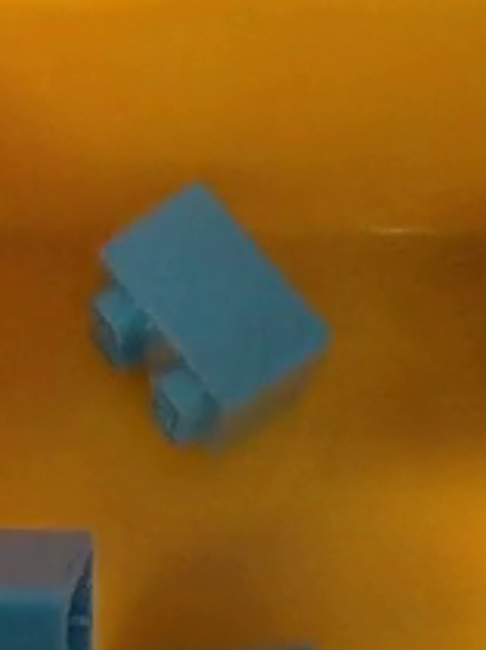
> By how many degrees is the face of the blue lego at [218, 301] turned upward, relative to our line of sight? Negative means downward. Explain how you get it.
Normal (right, down, forward): x=0.07, y=-0.26, z=-0.96
Result: 16
